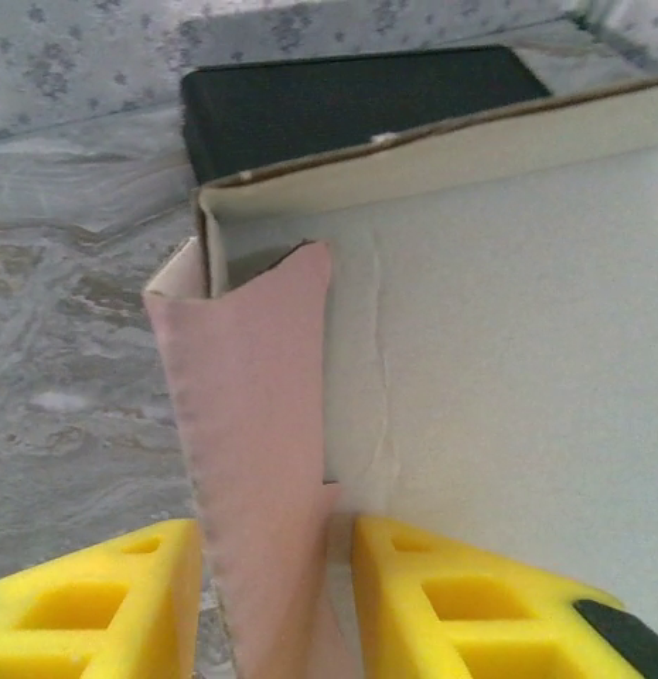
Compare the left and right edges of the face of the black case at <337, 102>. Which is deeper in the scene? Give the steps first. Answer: Normal (right, down, forward): (0.18, -0.54, -0.82)
Result: right
